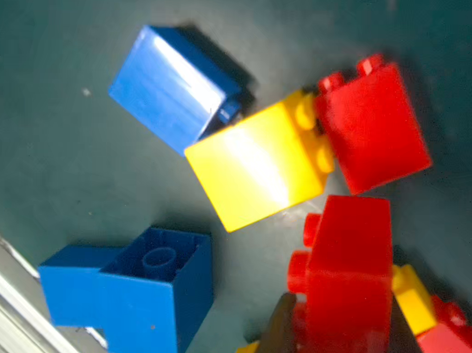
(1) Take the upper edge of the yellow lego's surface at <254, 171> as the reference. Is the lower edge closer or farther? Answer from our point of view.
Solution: farther
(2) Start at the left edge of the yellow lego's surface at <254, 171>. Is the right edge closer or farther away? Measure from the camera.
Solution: closer
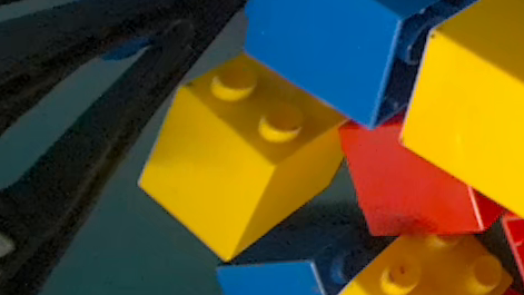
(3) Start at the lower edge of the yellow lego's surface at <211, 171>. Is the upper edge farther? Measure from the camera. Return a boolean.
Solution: false
